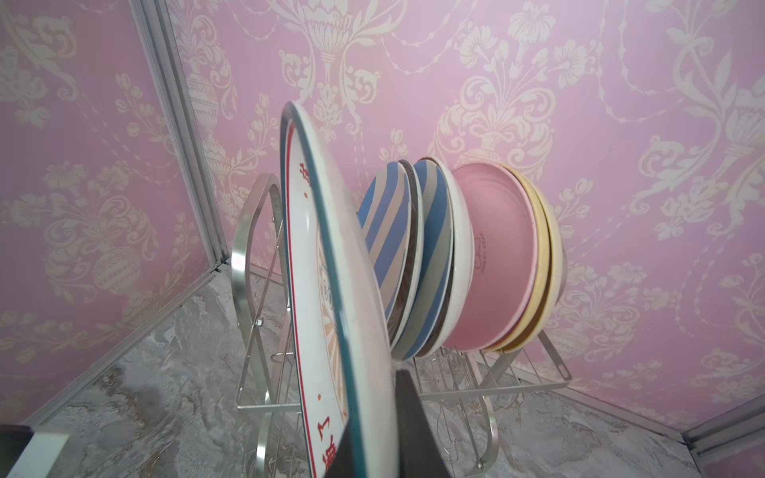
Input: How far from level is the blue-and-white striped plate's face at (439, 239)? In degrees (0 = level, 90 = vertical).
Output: 77°
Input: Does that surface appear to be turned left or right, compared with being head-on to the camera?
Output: left
